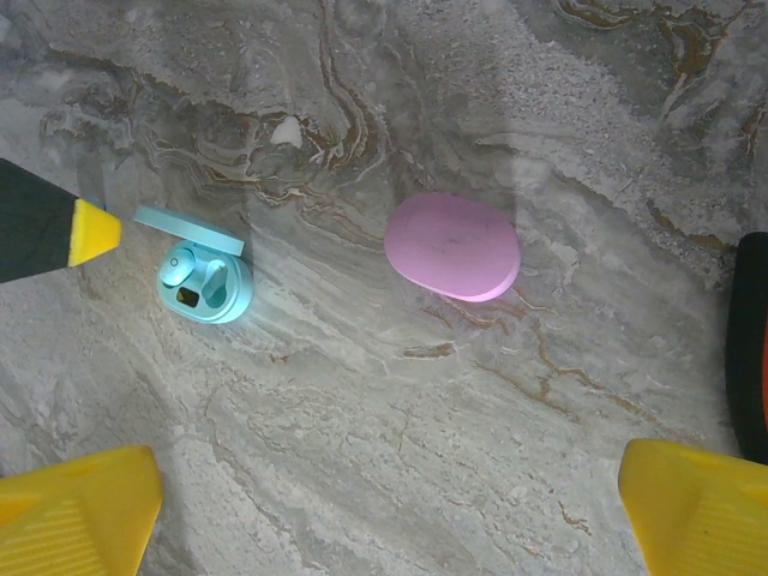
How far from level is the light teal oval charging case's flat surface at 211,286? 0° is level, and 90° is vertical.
6 degrees
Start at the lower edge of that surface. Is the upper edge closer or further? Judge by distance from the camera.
further
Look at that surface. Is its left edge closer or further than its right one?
further
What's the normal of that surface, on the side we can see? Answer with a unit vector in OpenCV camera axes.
(-0.28, -0.11, -0.95)
